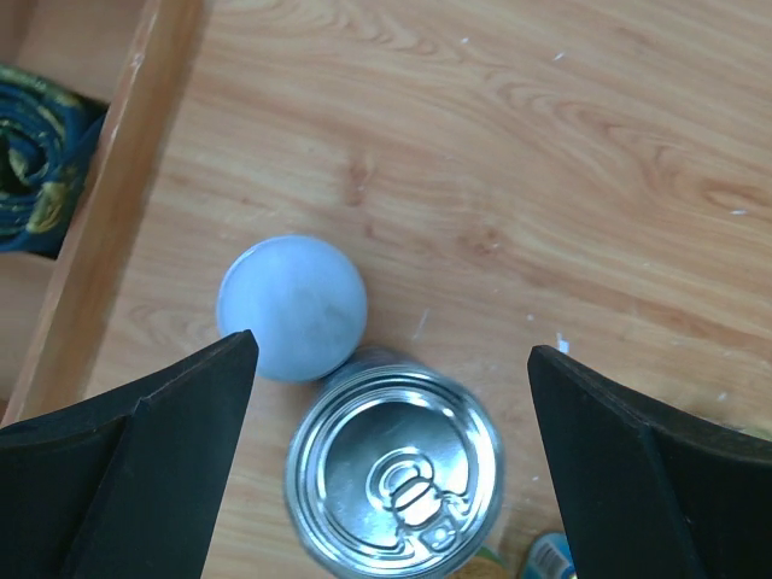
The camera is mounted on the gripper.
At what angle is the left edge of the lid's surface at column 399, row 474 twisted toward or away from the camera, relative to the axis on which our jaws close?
Toward by 7°.
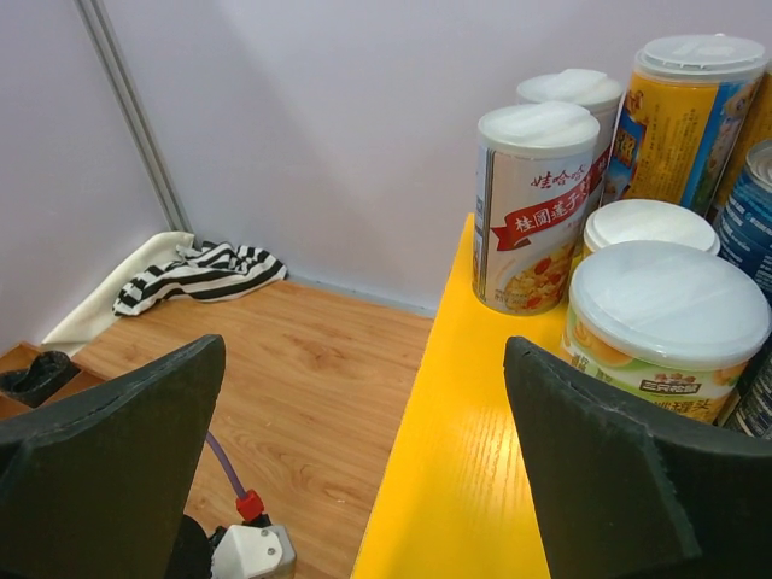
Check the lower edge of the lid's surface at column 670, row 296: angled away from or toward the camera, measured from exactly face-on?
Toward.
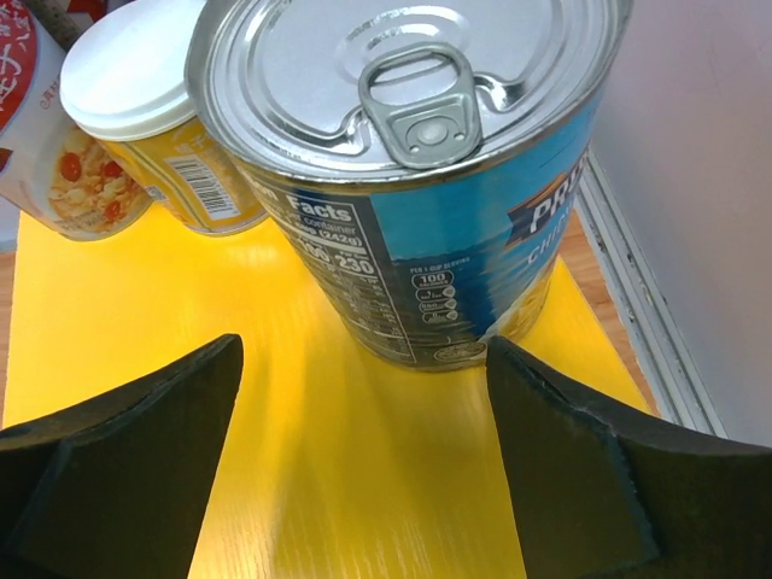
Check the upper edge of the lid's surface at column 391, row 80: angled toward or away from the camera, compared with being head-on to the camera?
Away.
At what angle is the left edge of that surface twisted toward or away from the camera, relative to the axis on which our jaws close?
Away by 11°.
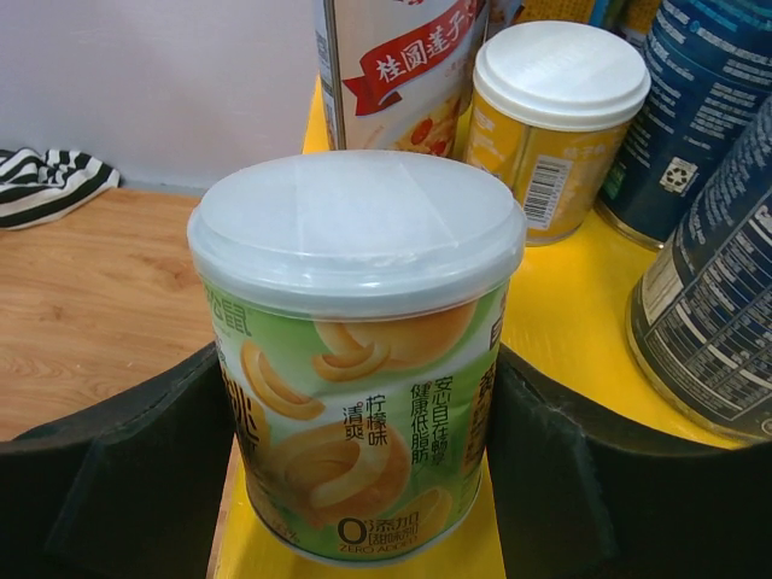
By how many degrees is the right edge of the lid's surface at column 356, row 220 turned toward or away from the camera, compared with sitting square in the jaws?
Away by 2°.
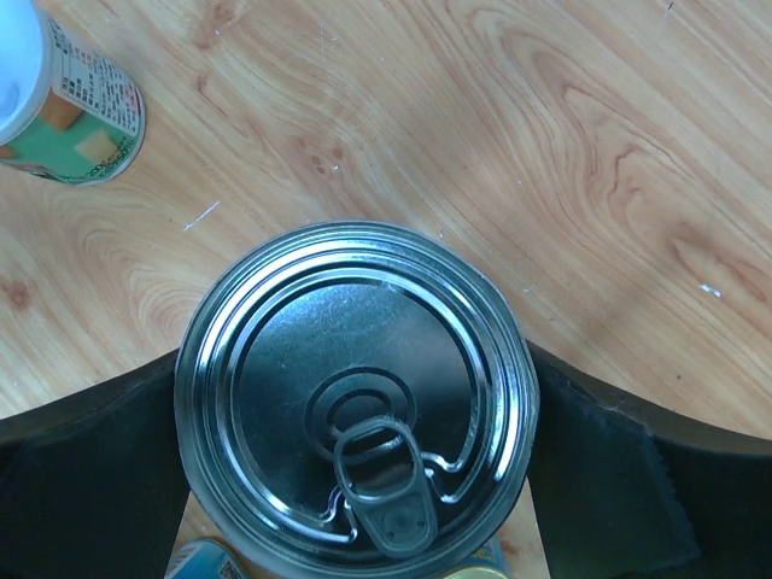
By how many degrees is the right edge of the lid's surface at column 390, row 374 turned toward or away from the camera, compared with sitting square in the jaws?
Toward by 3°.
